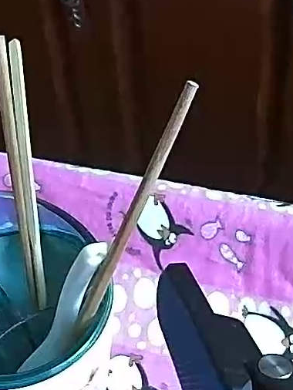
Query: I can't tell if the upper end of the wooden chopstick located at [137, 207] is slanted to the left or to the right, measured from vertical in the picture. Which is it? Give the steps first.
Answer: Ends: upper [192, 81]; lower [76, 330]
Result: Right.
